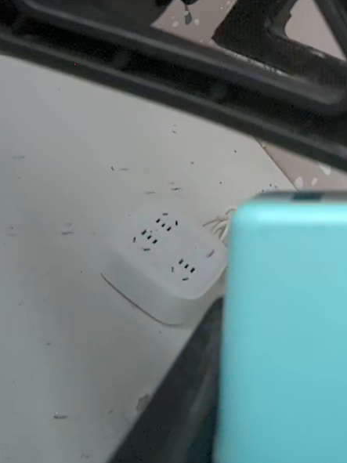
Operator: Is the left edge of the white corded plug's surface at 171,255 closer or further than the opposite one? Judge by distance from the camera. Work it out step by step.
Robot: Normal (right, down, forward): x=0.42, y=-0.72, z=-0.56
Result: Closer.
